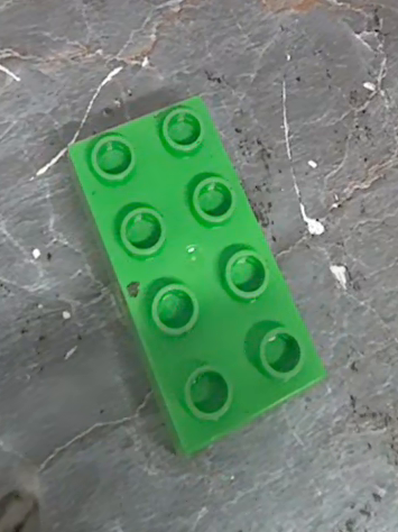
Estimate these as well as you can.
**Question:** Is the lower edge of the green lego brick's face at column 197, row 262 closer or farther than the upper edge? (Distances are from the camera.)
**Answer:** closer

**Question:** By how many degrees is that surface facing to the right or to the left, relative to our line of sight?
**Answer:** 5° right

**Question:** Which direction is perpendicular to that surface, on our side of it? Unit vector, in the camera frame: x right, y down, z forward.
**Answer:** [0.08, -0.22, -0.97]

